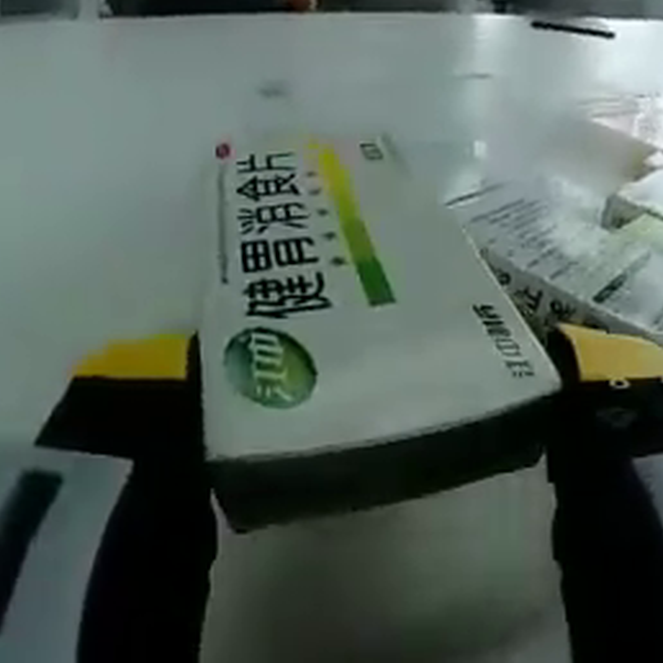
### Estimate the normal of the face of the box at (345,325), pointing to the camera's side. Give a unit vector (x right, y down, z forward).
(-0.05, -0.65, -0.75)

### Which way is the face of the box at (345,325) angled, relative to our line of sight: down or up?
Up

